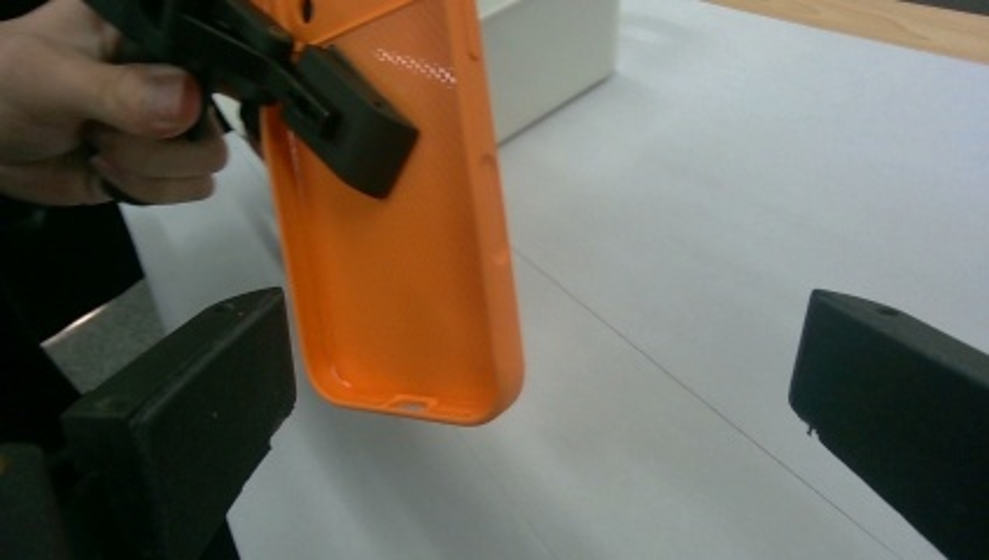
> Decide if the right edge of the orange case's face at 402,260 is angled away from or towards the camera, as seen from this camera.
towards
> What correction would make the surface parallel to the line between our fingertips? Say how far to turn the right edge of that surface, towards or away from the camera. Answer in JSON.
{"turn": "away", "degrees": 28}
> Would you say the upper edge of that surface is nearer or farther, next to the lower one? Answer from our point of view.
nearer
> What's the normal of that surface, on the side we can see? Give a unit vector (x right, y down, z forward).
(-0.46, 0.20, -0.86)
